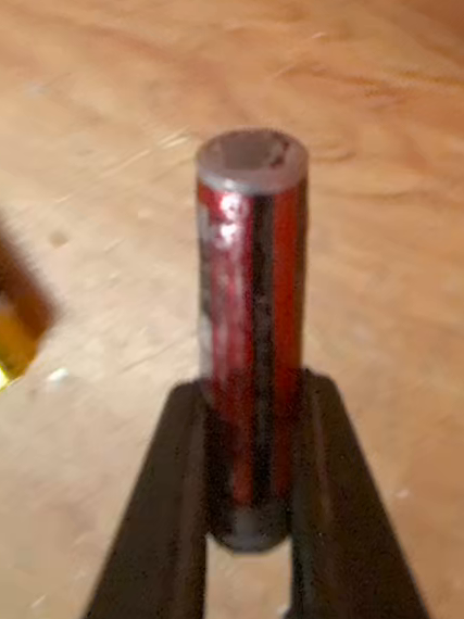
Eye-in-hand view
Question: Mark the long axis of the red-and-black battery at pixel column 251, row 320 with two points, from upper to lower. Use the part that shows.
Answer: column 255, row 127 and column 246, row 553

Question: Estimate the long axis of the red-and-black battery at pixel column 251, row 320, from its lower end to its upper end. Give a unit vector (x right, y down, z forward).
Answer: x=0.01, y=-0.84, z=-0.54

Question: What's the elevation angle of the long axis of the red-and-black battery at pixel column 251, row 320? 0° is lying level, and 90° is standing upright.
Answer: 4°.

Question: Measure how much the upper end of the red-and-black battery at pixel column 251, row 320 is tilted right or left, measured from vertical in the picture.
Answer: 1° right.

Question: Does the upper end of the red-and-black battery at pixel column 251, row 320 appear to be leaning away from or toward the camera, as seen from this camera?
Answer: Toward.

